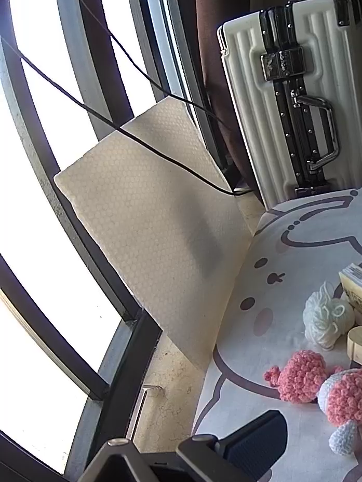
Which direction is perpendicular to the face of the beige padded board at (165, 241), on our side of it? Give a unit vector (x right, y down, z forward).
(0.73, -0.25, -0.63)
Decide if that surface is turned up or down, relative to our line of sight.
up
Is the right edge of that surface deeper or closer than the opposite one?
deeper
